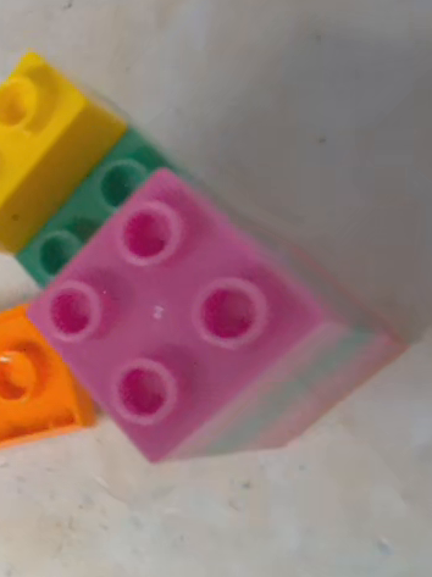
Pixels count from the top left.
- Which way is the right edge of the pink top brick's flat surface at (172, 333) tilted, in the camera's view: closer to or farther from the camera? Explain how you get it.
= Normal (right, down, forward): x=-0.17, y=-0.04, z=-0.98
Result: closer
